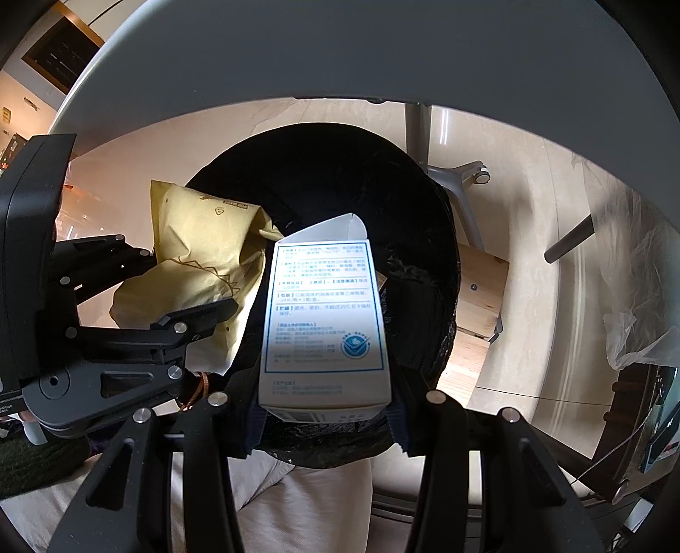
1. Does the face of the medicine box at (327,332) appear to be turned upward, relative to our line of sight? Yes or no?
Yes.
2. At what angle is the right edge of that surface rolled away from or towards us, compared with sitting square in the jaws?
1 degree towards us.
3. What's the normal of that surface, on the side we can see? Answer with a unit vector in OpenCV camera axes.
[0.02, -0.57, -0.82]
